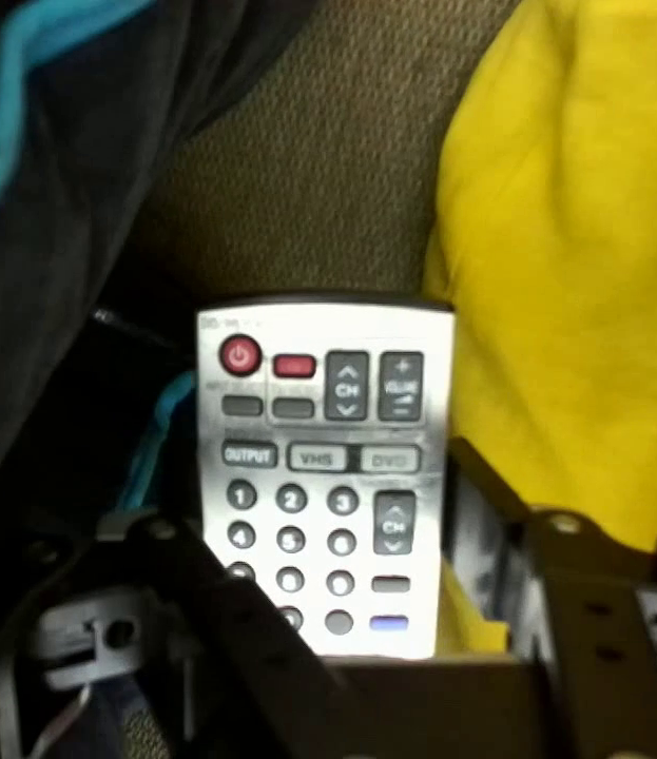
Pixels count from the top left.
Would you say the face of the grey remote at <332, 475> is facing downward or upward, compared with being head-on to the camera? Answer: down
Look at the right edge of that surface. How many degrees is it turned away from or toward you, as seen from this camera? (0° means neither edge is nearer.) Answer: 1 degree away
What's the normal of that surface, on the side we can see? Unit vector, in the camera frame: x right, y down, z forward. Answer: [0.02, 0.20, -0.98]
